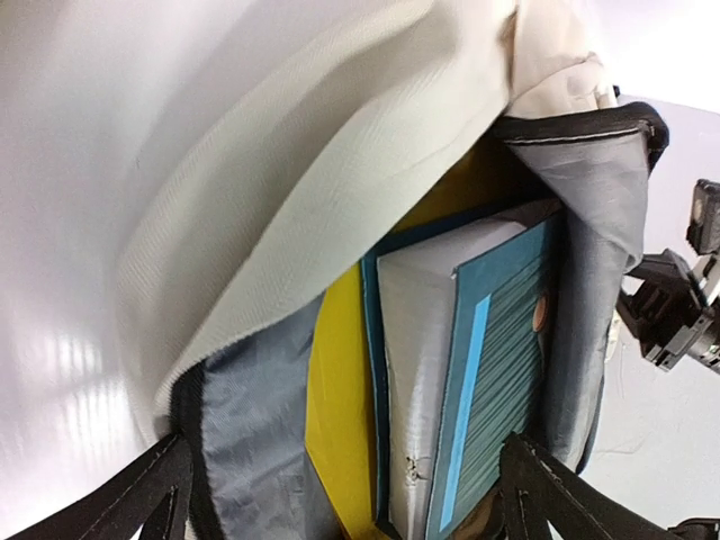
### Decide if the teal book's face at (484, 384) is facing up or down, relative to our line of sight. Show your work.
Normal (right, down, forward): x=0.63, y=0.23, z=-0.75
Result: down

